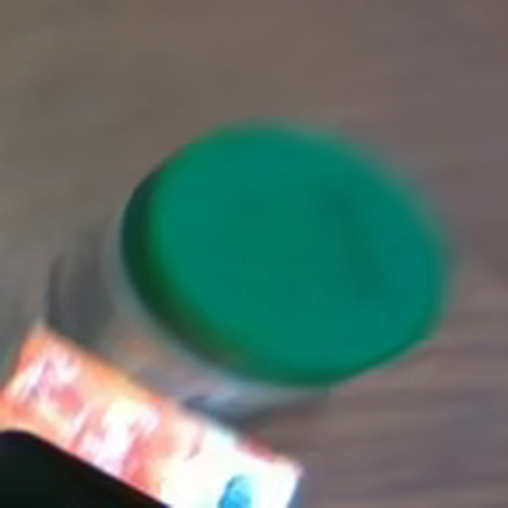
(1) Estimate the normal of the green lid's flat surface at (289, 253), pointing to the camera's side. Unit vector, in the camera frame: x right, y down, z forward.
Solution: [0.33, -0.28, -0.90]
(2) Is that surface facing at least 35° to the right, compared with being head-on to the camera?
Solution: No.
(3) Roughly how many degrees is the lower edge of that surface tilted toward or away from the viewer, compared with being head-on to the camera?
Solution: 17° toward the viewer.
